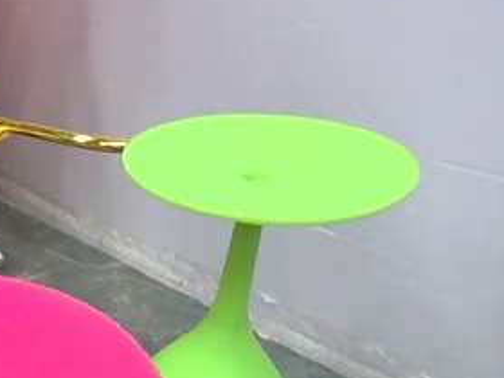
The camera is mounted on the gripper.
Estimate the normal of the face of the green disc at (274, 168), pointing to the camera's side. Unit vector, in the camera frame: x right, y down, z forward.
x=0.10, y=-0.88, z=-0.46

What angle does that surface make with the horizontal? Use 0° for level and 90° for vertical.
1 deg

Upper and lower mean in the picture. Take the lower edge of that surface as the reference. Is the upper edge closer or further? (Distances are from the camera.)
Further

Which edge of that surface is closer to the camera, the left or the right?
Left

